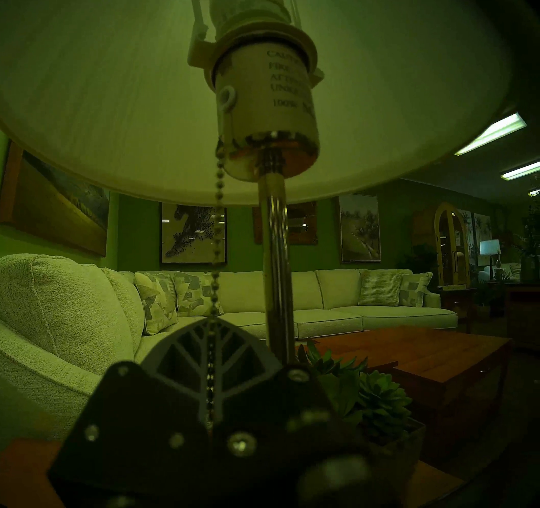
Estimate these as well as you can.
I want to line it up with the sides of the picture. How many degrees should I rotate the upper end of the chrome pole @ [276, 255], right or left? Turn it 4° right
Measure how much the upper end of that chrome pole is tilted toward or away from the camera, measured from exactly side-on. 5° away
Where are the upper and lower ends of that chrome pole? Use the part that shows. [268, 148] and [281, 364]
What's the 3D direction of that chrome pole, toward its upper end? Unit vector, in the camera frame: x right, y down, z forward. (-0.06, -1.00, 0.08)
